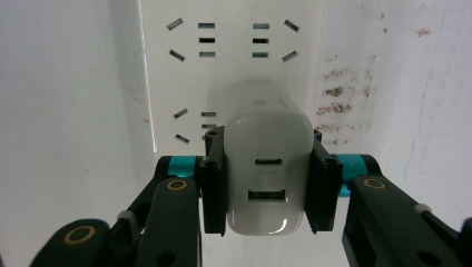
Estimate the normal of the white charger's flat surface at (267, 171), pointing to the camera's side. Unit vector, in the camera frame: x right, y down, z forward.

[0.03, 0.33, -0.94]

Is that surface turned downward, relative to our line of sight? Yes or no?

Yes

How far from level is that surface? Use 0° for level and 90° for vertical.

1°

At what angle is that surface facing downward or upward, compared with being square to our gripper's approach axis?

Downward by 1°

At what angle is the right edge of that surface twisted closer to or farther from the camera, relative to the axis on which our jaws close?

Farther from the camera by 1°

